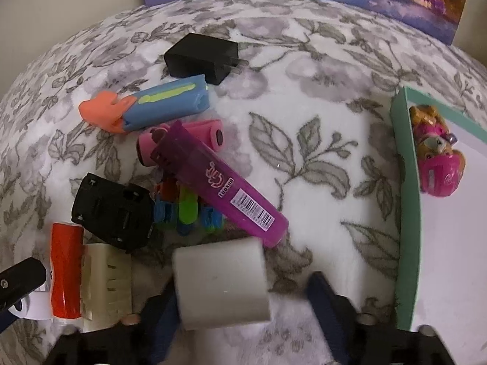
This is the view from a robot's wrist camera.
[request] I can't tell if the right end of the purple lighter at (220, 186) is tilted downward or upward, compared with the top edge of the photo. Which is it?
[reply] Downward
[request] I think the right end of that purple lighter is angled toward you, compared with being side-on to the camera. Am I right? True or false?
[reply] False
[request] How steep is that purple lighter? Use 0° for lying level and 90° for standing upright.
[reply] 42°
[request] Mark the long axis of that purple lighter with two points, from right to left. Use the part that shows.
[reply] (282, 237) and (158, 136)
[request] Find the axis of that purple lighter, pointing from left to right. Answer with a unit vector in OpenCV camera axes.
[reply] (0.68, 0.61, 0.40)
